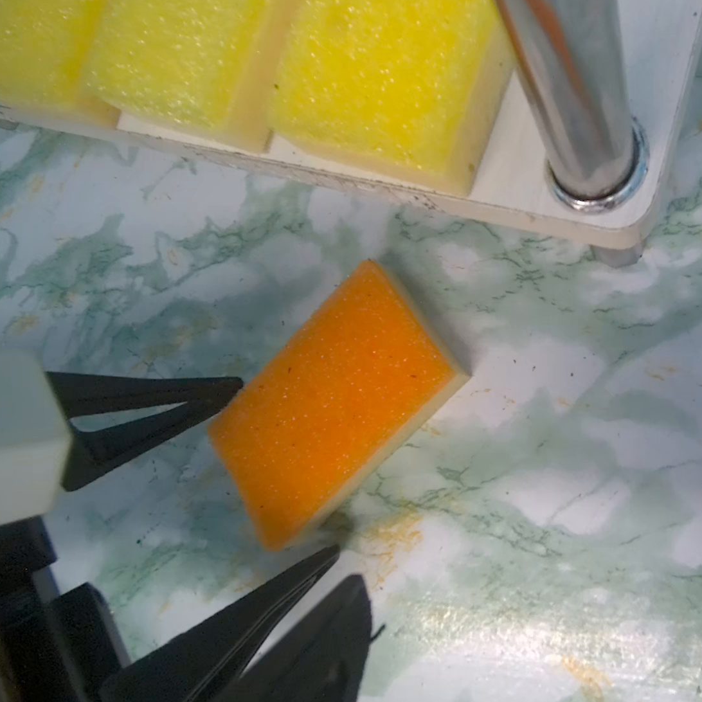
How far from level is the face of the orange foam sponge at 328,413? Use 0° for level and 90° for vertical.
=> 1°.
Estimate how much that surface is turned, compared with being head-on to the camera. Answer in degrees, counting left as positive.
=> 42
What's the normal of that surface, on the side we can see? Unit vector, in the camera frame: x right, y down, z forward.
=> [-0.63, -0.12, -0.76]
